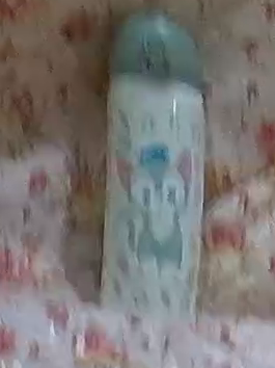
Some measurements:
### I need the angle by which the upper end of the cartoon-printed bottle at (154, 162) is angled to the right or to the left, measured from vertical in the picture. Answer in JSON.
{"direction": "right", "degrees": 2}

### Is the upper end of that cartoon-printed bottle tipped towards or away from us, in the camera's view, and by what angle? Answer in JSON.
{"direction": "away", "degrees": 7}

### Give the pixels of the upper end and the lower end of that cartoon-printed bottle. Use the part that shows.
(152, 12) and (143, 313)

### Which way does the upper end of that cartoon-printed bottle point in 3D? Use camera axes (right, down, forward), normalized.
x=0.11, y=-0.99, z=0.08

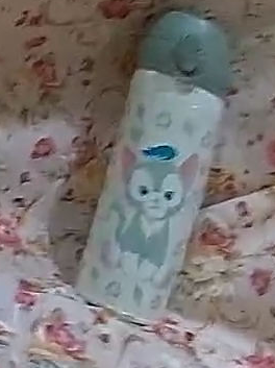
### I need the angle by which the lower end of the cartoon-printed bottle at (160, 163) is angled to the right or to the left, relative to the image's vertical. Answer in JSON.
{"direction": "left", "degrees": 15}

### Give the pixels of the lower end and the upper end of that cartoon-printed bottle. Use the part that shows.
(114, 309) and (193, 14)

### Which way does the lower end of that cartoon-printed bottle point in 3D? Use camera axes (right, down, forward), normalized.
x=-0.32, y=0.95, z=0.02

